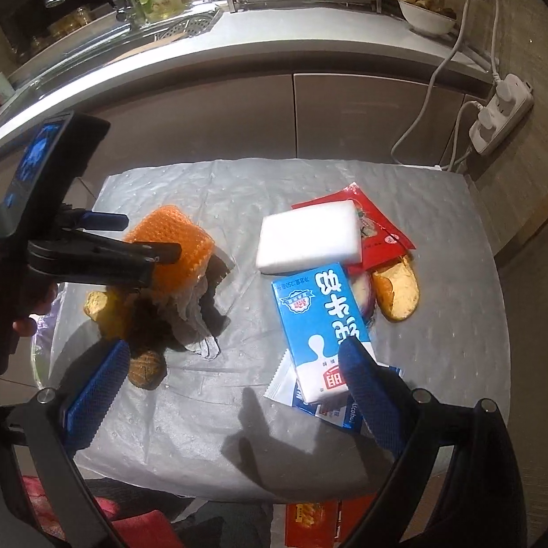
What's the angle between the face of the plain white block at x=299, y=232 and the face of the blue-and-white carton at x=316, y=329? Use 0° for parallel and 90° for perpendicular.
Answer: 29 deg
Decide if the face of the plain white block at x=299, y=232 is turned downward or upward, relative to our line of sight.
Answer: up
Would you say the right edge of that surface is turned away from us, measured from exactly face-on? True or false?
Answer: false
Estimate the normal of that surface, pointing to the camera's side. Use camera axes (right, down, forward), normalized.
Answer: x=-0.55, y=-0.36, z=-0.75
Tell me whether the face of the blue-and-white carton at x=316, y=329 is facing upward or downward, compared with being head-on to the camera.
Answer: up
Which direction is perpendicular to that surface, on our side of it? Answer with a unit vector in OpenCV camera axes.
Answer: x=-0.08, y=-0.44, z=-0.89
